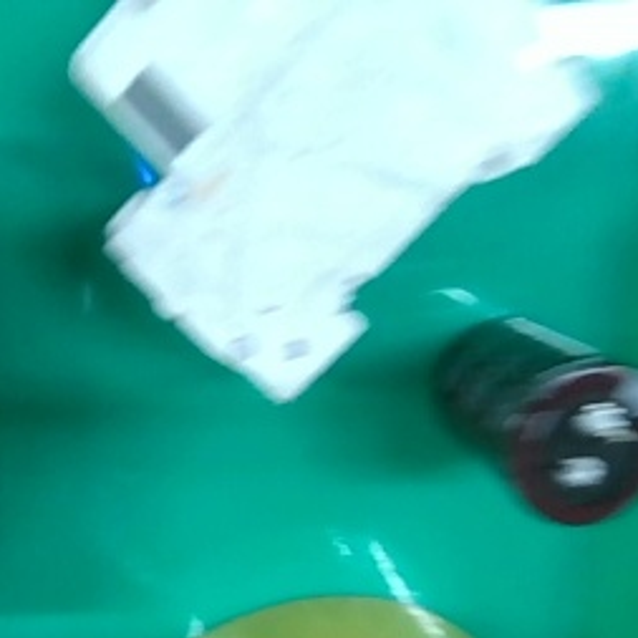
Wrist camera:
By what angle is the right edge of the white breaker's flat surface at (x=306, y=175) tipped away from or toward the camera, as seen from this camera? Away from the camera by 8 deg.
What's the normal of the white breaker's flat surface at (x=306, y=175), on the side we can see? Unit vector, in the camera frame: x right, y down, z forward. x=0.15, y=0.14, z=-0.98
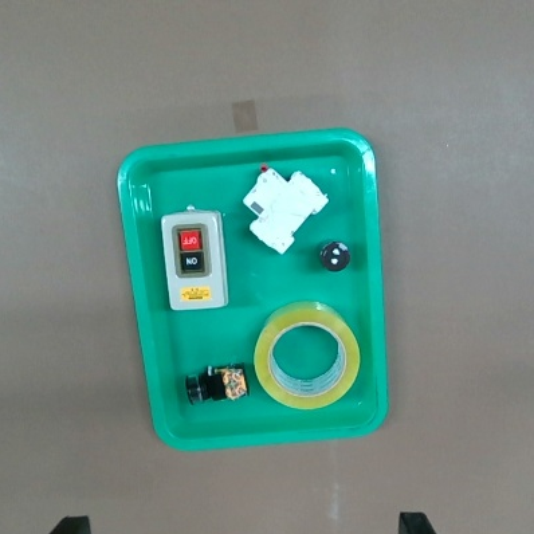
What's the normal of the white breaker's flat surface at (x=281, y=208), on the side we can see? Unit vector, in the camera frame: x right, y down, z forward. x=-0.04, y=0.08, z=-1.00
